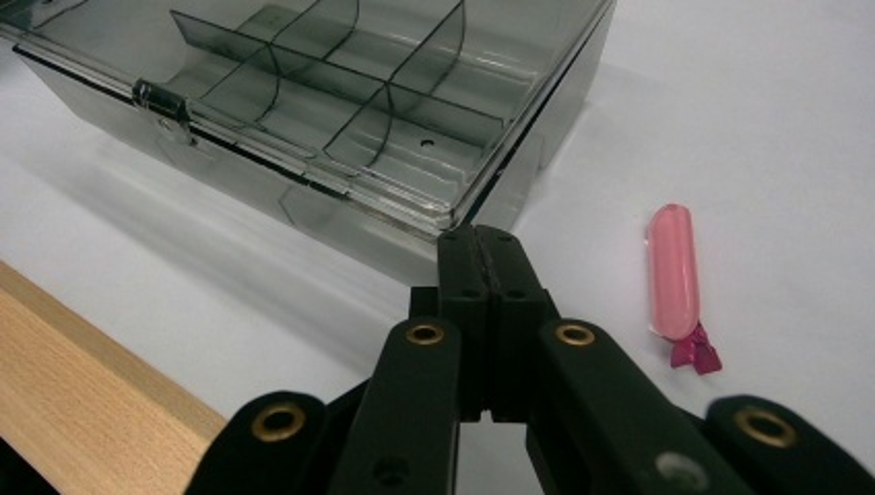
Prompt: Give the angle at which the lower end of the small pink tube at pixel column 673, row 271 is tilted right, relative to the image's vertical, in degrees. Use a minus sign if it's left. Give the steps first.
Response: Ends: lower column 677, row 339; upper column 668, row 205
Result: 4

